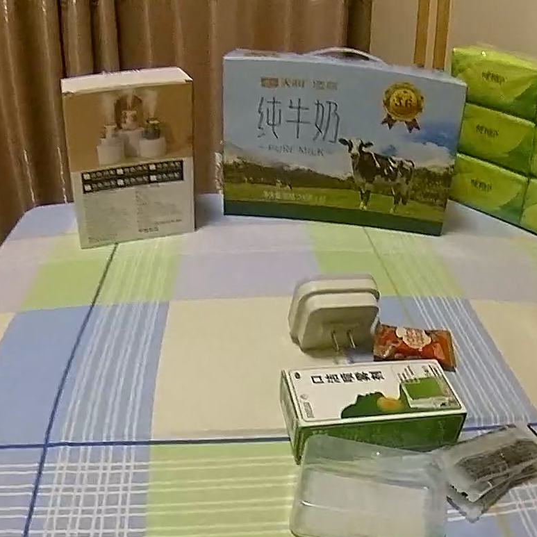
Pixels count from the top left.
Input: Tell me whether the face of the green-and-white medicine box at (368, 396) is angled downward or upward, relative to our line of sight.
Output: upward
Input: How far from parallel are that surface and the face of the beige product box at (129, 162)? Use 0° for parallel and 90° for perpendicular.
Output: 88 degrees
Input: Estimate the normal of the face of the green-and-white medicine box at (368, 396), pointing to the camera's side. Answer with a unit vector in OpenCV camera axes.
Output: x=0.04, y=-0.87, z=-0.49
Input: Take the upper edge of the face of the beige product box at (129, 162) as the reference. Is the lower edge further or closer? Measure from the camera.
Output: further
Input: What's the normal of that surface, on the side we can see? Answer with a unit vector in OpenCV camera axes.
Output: x=0.33, y=0.44, z=-0.84
